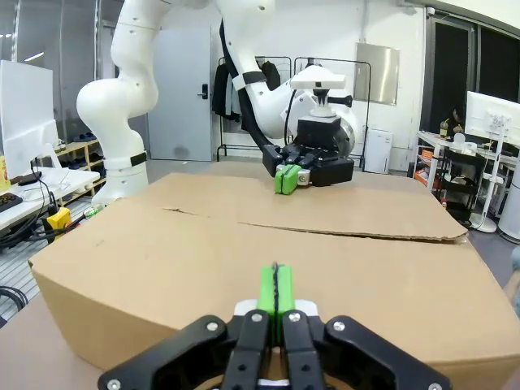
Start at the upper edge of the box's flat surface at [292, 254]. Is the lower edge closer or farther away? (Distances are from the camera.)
Closer
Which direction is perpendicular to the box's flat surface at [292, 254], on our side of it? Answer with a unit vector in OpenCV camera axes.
[0.02, -0.93, -0.37]
